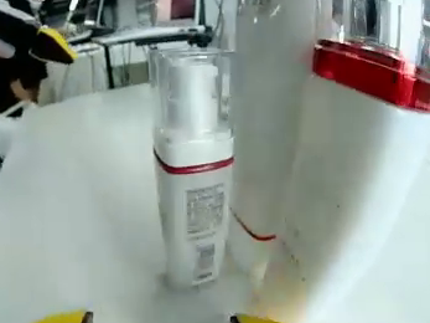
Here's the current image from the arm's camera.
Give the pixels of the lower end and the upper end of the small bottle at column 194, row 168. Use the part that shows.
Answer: column 195, row 286 and column 188, row 50
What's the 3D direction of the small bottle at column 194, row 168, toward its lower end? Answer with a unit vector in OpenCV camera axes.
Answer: [-0.01, 0.92, 0.39]
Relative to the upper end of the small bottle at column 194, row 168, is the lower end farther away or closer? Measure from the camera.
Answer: farther away
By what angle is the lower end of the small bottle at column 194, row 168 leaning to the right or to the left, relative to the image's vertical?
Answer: 2 degrees to the right
